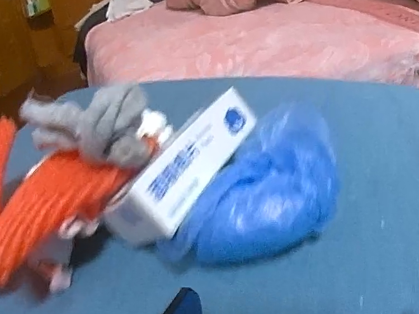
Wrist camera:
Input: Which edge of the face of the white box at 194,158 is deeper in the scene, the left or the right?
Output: right
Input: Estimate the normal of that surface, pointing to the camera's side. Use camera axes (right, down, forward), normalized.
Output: (0.65, -0.21, -0.73)
